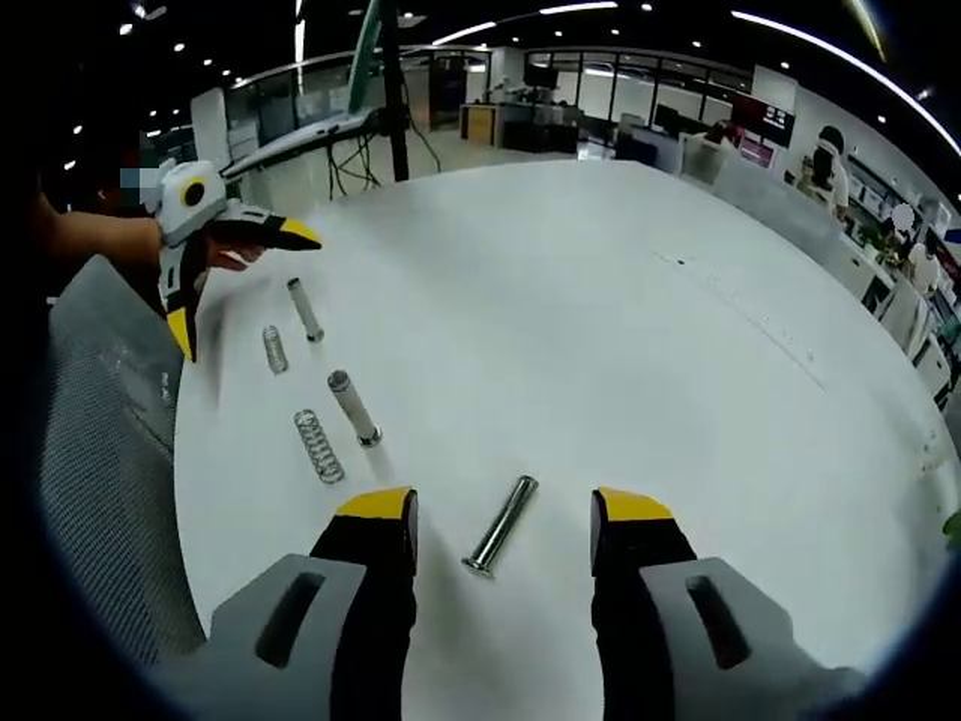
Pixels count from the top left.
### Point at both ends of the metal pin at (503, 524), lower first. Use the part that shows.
(474, 570) and (531, 477)

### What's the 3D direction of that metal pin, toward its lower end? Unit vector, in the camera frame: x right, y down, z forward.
(-0.52, 0.65, -0.55)

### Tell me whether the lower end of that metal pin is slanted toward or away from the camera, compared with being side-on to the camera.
Toward

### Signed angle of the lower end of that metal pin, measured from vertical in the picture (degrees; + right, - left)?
-31

